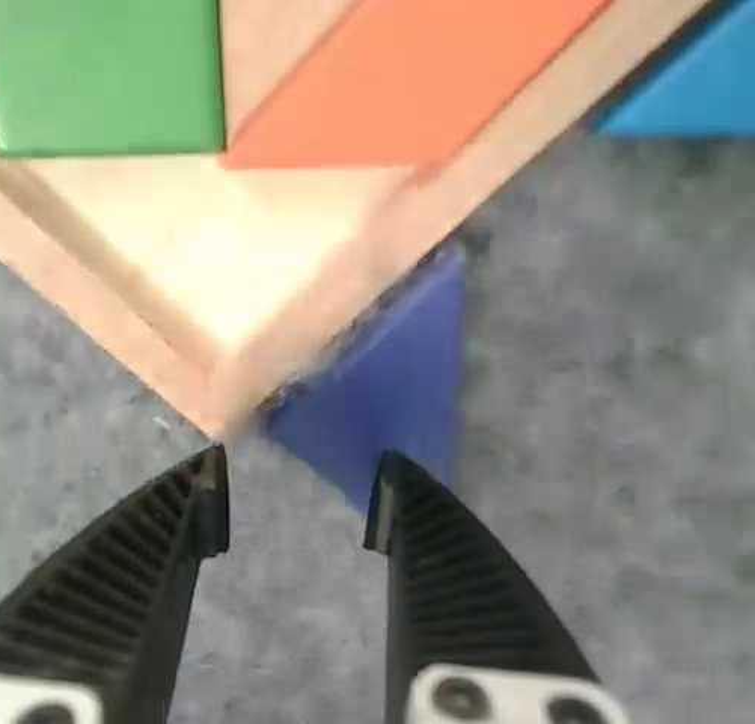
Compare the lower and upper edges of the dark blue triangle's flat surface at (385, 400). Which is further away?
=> The lower edge.
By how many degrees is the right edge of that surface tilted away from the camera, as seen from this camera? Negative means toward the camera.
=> 9
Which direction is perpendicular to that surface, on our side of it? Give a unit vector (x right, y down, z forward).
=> [0.14, 0.40, -0.91]
